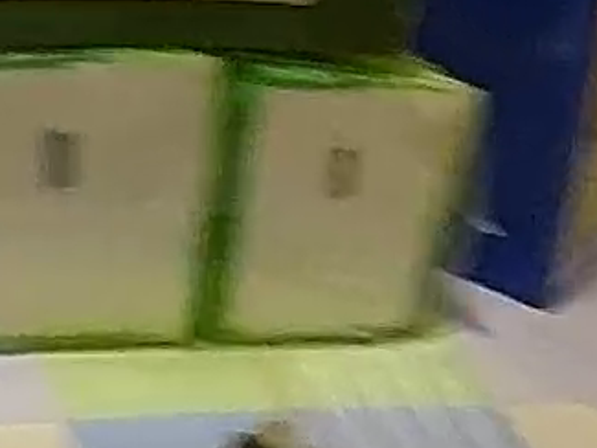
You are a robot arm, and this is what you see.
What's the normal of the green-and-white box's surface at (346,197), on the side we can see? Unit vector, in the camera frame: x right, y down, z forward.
x=0.37, y=0.39, z=-0.84
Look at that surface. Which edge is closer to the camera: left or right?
the left edge
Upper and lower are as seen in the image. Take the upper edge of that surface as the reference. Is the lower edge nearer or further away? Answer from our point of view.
further away
